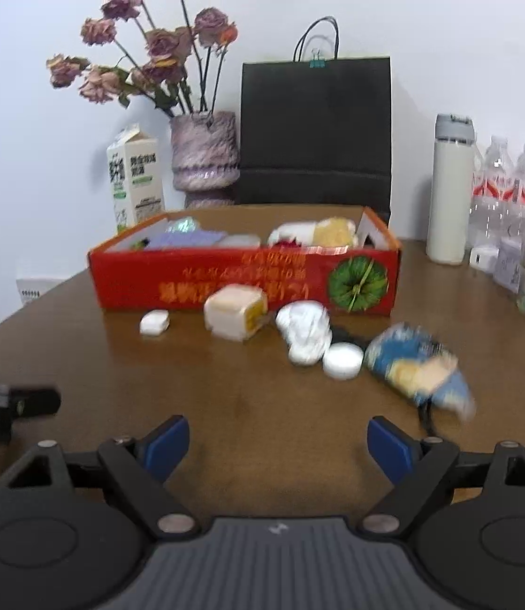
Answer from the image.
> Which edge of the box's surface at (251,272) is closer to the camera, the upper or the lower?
the upper edge
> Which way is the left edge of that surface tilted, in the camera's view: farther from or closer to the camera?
farther from the camera
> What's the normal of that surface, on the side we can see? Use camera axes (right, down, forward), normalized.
[-0.15, 0.47, -0.87]
